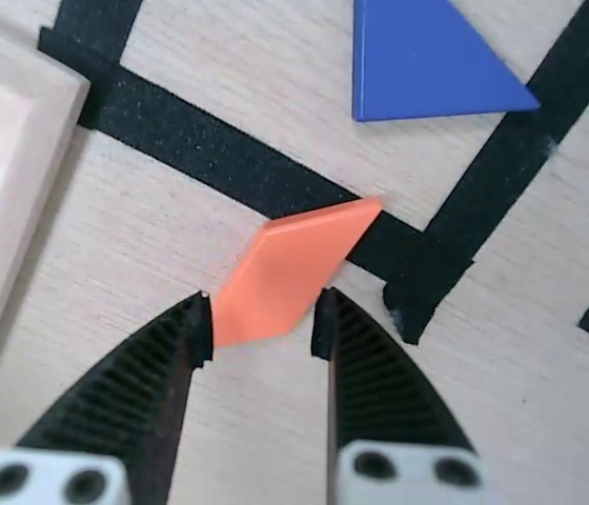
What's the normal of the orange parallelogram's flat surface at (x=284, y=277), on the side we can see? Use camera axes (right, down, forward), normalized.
x=0.09, y=0.45, z=-0.89
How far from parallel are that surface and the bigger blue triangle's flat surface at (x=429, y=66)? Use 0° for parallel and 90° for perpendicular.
5 degrees
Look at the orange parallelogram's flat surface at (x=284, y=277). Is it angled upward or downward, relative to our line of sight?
down
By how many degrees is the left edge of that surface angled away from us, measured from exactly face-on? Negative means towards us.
-4
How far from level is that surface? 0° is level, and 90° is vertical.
5 degrees
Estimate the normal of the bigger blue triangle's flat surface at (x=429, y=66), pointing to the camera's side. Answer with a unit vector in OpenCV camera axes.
x=0.06, y=0.37, z=-0.93
